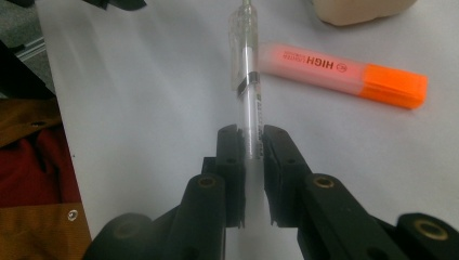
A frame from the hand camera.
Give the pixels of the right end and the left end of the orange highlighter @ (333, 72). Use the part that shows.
(426, 95) and (257, 54)
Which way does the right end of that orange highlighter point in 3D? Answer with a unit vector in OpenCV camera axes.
[0.94, 0.29, -0.19]
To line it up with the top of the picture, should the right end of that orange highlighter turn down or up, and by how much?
turn it up by 13 deg
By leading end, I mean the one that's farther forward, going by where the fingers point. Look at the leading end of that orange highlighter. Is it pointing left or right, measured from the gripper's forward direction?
left
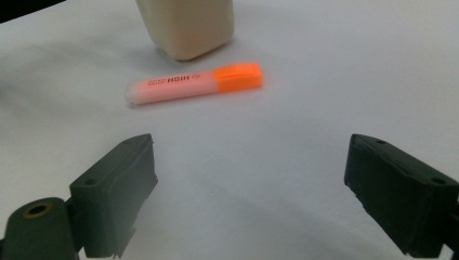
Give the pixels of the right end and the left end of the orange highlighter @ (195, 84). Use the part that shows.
(261, 73) and (125, 95)
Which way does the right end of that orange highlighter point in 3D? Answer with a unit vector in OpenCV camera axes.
[0.99, -0.16, 0.00]
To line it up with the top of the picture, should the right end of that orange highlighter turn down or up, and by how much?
turn it down by 9 deg
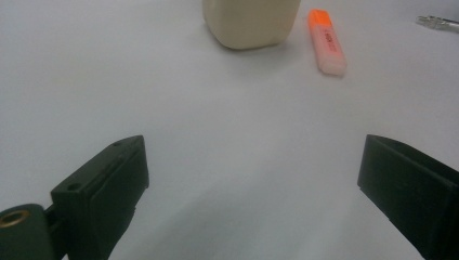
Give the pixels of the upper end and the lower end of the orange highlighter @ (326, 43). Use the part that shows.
(315, 8) and (336, 77)
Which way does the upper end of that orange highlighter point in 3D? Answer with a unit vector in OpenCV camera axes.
[0.10, -0.77, 0.63]
